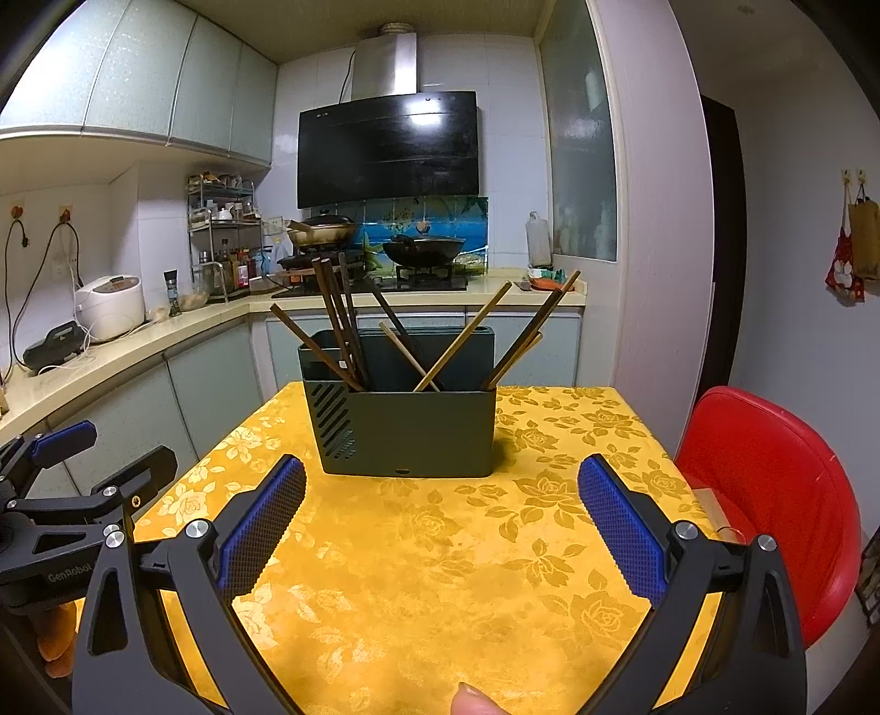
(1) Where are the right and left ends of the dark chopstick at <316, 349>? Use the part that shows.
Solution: <361, 392> and <272, 305>
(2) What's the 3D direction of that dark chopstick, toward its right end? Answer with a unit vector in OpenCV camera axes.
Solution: x=0.56, y=0.66, z=0.50
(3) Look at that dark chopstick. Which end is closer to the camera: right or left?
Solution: the left end
